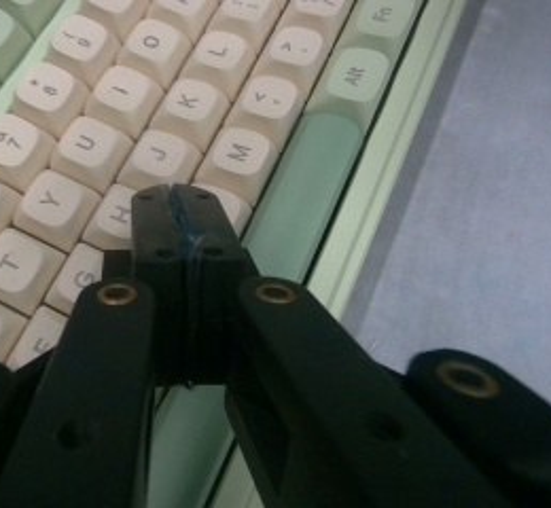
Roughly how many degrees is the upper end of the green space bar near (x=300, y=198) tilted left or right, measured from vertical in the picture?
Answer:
28 degrees right
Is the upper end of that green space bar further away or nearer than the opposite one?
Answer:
Further away
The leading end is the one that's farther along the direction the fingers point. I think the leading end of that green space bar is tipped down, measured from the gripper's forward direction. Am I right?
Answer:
No
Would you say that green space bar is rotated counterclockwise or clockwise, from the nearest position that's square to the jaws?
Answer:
Clockwise
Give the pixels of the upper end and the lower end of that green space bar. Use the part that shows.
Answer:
(x=343, y=117) and (x=261, y=273)
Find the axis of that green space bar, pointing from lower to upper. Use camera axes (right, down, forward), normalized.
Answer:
x=0.42, y=-0.83, z=0.37
